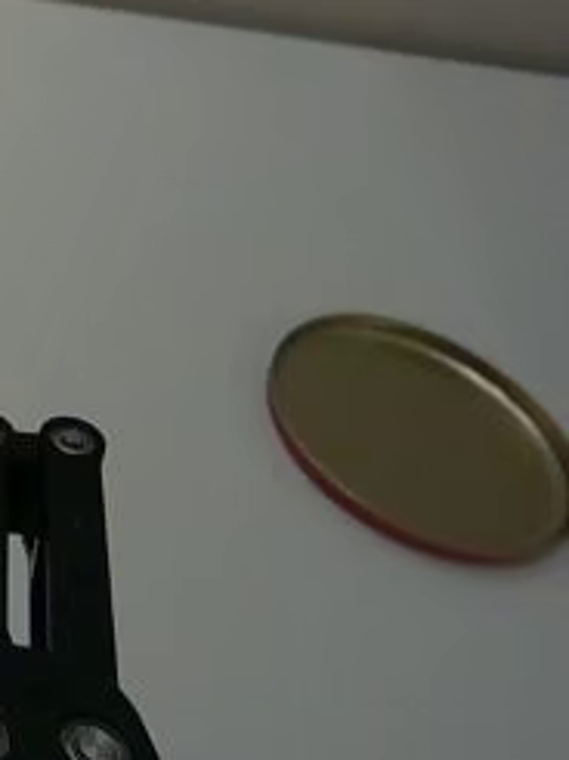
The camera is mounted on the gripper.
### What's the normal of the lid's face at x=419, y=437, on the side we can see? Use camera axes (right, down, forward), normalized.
x=0.42, y=-0.58, z=-0.70

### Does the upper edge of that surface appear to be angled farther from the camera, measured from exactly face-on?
Yes

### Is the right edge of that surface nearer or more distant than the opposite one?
More distant

